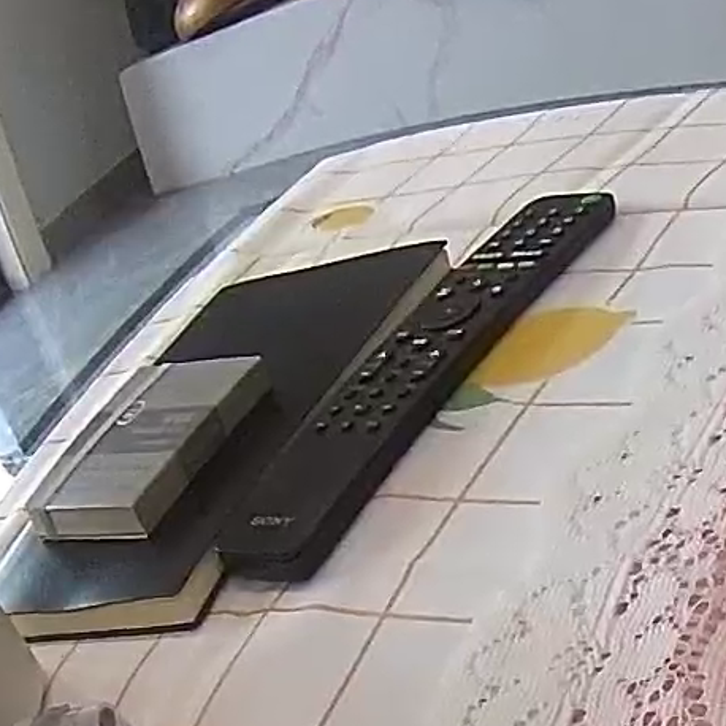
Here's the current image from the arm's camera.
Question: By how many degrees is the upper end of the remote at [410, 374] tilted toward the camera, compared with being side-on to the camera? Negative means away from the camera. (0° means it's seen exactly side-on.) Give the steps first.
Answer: Ends: upper [602, 186]; lower [242, 582]
Axis, lower to upper (right, down, forward): (0.57, -0.56, 0.60)
Result: -40

